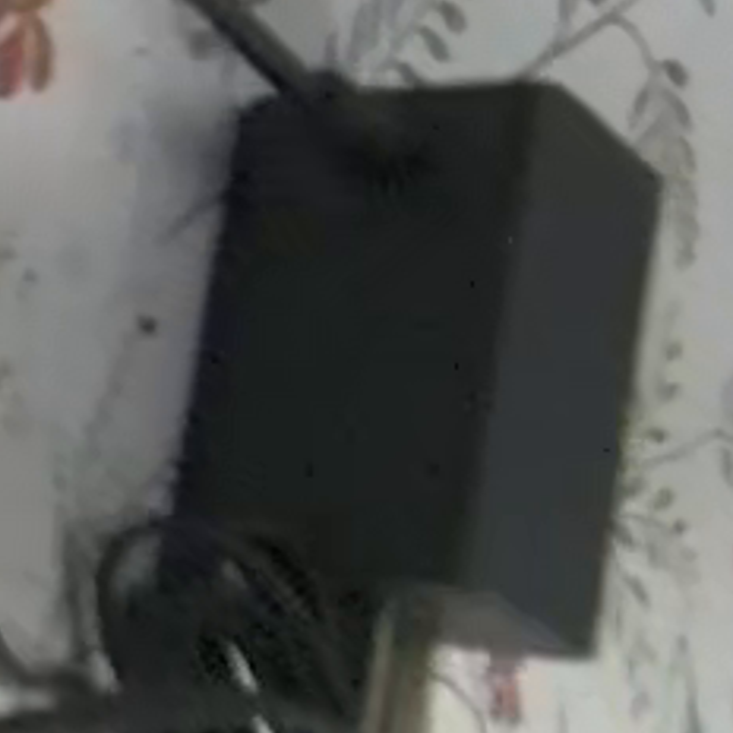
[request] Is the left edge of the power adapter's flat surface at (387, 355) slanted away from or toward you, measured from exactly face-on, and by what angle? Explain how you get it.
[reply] Normal (right, down, forward): (-0.14, -0.18, -0.97)
Result: 8° away from me
